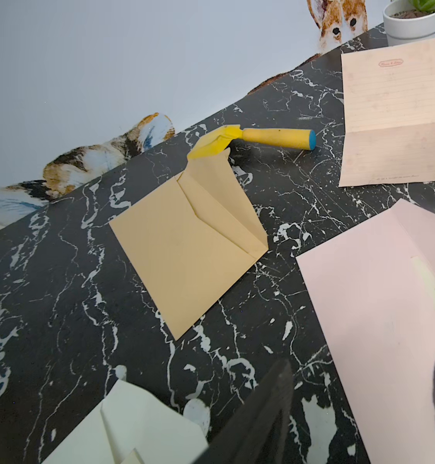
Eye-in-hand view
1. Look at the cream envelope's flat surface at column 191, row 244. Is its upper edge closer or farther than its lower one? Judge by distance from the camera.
Farther.
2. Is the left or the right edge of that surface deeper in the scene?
Left.
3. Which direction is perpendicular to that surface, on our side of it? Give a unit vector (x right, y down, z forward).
(-0.53, -0.56, -0.64)
